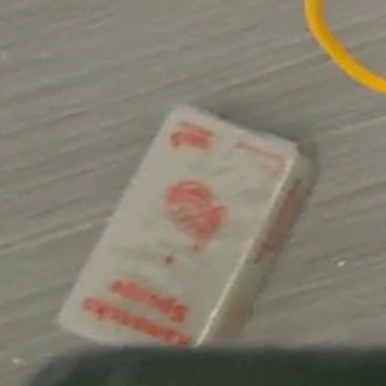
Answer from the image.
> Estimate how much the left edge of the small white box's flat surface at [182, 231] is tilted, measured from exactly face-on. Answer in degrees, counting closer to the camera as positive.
-29
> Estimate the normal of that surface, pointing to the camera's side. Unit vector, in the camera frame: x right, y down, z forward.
[-0.46, -0.21, -0.86]
